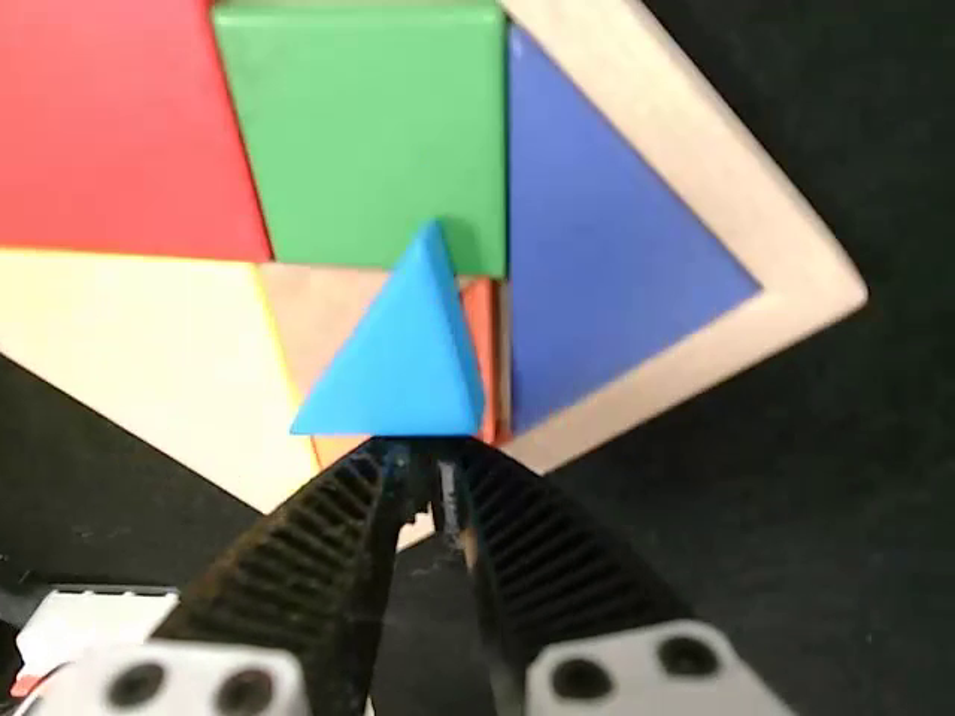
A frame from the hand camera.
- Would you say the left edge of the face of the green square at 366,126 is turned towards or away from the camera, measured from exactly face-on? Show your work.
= Normal (right, down, forward): (-0.16, 0.63, -0.76)
Result: Away from the camera
